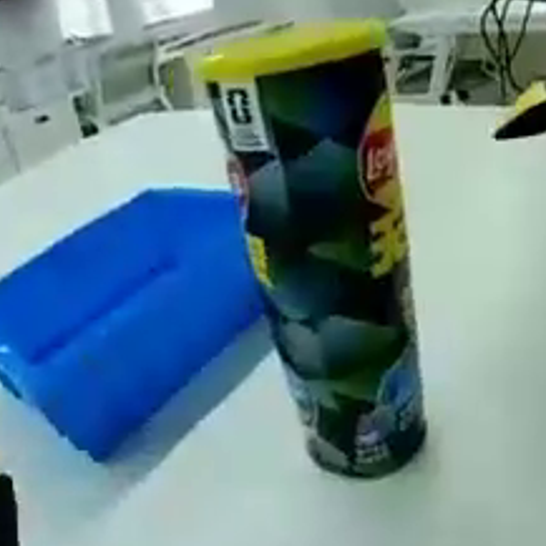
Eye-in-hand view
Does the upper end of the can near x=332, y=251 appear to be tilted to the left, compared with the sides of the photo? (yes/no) Yes
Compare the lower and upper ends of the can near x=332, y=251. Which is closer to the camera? The upper end
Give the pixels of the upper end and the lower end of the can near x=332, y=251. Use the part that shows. x=289, y=25 and x=372, y=478
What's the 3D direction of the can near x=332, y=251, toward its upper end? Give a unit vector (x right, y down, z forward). x=-0.21, y=-0.84, z=-0.50
